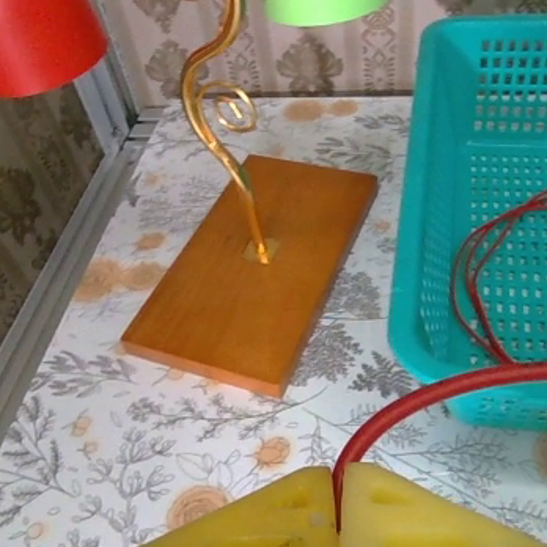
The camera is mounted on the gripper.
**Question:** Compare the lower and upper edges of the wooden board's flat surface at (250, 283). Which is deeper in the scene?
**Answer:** Upper.

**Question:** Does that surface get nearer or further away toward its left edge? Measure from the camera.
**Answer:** Further away.

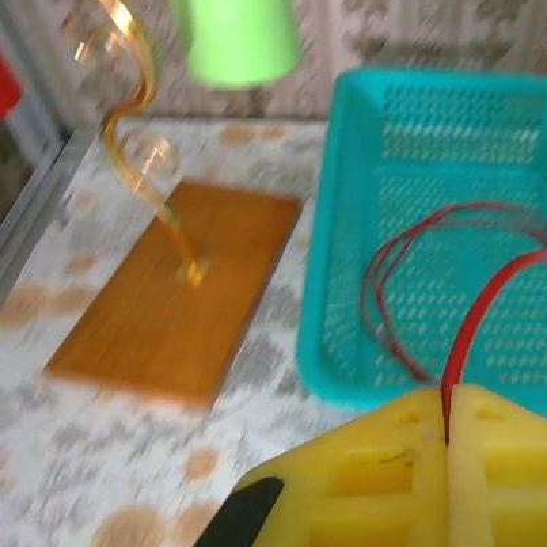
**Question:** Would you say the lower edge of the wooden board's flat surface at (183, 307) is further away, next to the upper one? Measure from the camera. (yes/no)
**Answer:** No.

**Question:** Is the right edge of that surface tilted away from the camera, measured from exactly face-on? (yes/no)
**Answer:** No.

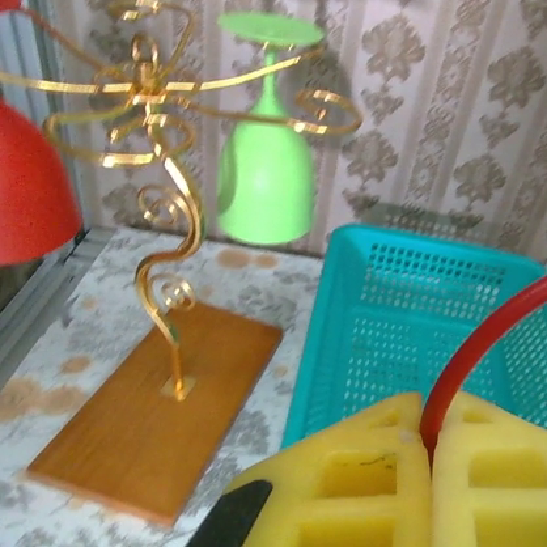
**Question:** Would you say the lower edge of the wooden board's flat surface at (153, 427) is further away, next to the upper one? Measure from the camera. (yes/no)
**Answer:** No.

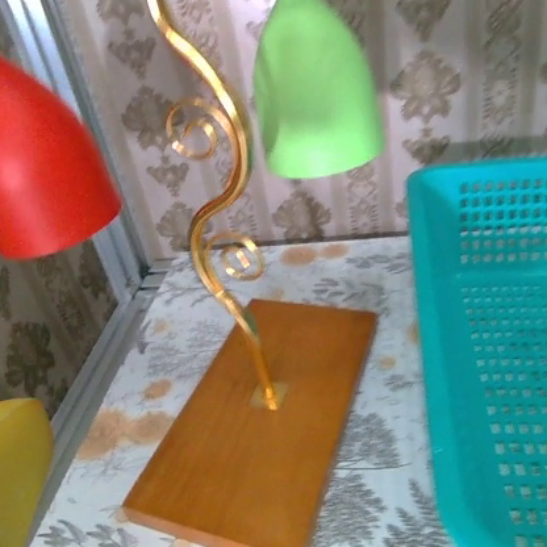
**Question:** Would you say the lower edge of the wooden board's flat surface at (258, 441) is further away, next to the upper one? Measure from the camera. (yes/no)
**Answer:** No.

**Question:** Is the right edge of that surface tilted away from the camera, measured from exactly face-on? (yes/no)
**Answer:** No.

